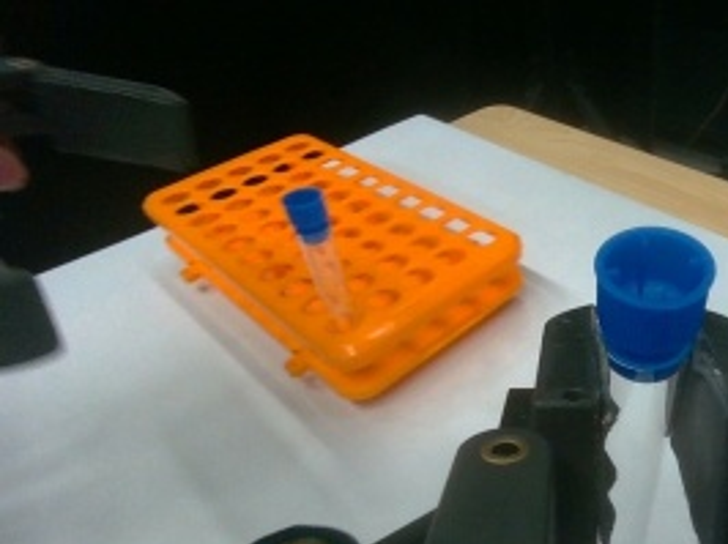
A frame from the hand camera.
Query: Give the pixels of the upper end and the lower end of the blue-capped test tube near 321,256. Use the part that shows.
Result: 300,189 and 342,321
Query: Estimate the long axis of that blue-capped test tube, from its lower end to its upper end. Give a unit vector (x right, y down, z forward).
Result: x=-0.18, y=-0.76, z=-0.62
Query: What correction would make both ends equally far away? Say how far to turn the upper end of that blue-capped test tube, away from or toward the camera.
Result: Turn it away from the camera by 37°
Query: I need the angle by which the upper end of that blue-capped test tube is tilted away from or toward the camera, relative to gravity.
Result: Toward by 5°
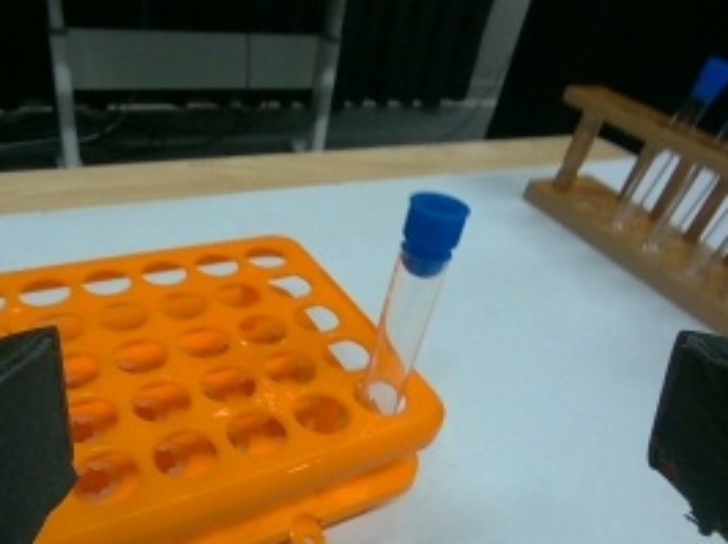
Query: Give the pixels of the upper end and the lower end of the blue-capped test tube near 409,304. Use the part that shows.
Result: 444,195 and 374,410
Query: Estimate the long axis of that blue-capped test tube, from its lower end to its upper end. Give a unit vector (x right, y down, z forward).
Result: x=0.20, y=-0.82, z=-0.54
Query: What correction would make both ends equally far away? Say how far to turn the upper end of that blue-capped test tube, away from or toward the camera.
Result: Turn it away from the camera by 36°
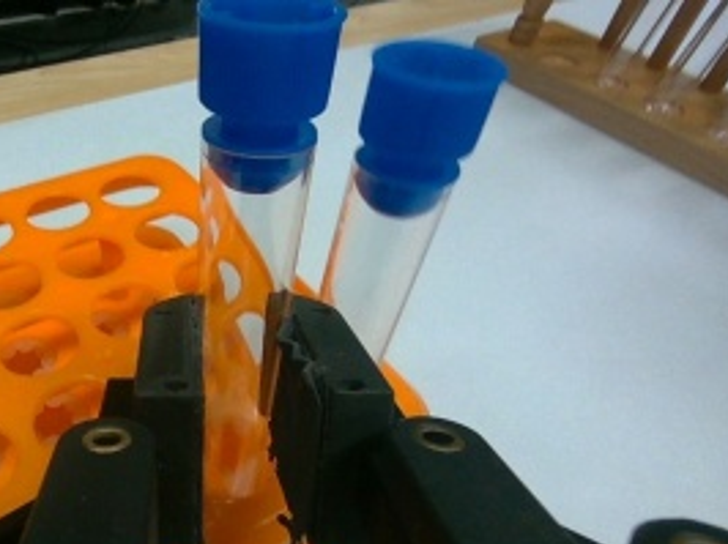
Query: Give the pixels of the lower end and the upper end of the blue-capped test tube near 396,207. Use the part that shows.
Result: 347,350 and 451,44
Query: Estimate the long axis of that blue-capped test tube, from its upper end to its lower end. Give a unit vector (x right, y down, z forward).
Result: x=-0.21, y=0.70, z=0.68
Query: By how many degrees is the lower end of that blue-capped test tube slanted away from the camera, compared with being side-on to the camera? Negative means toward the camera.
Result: 39
